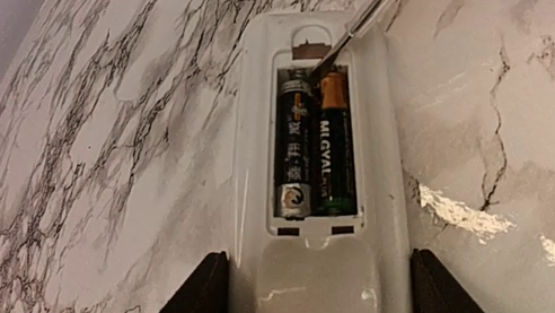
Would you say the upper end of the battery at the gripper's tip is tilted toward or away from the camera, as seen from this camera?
Away from the camera
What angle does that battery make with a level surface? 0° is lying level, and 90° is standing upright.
3 deg
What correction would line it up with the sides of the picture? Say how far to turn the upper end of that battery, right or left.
0 deg
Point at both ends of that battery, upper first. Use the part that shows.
x=293, y=70 and x=293, y=218
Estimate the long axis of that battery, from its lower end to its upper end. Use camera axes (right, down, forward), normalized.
x=0.02, y=-0.93, z=0.38
